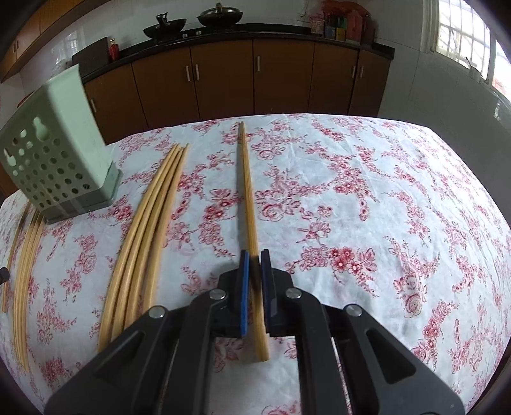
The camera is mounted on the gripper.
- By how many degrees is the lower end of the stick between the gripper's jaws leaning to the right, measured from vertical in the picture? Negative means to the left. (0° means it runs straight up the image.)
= 5
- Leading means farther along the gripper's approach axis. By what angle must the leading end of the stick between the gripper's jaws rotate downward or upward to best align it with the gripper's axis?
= Turn it 35 deg down.
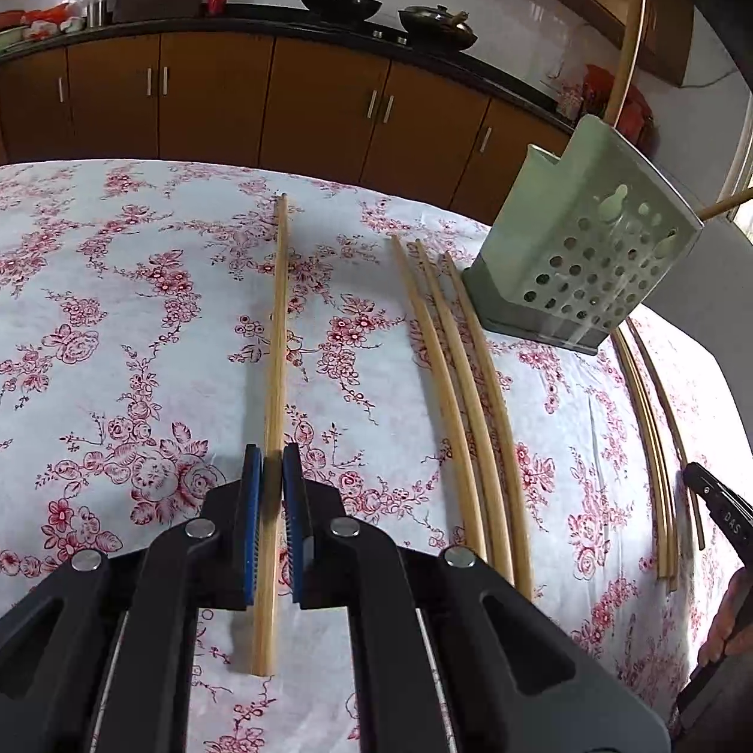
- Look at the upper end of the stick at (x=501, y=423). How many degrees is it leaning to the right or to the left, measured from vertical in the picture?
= 13 deg left.
